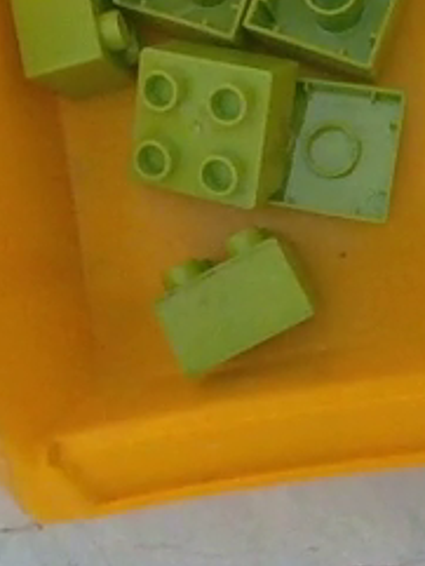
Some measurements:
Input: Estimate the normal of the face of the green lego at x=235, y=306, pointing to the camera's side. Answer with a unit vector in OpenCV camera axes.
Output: [-0.18, 0.03, -0.98]
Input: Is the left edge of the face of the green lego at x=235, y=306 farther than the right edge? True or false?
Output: true
